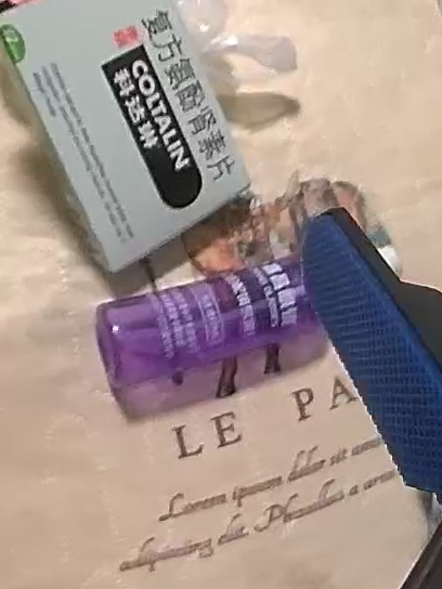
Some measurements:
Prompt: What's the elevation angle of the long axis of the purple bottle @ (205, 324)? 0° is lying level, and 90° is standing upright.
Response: 0 degrees

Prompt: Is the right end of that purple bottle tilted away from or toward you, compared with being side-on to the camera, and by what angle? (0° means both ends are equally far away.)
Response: away from me by 17 degrees

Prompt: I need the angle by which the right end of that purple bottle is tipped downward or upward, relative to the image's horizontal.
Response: upward by 17 degrees

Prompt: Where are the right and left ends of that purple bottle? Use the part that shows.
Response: (308, 290) and (100, 353)

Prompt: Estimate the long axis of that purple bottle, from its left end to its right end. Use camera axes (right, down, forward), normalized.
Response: x=0.91, y=-0.26, z=0.32

